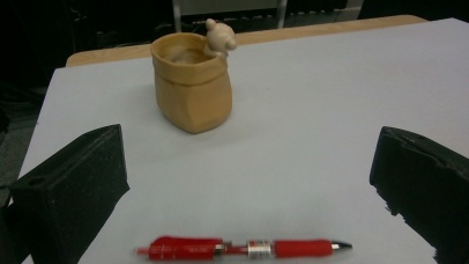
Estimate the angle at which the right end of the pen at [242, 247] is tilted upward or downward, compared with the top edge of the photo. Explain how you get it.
Ends: right [352, 249]; left [137, 245]
Result: 1 degree down

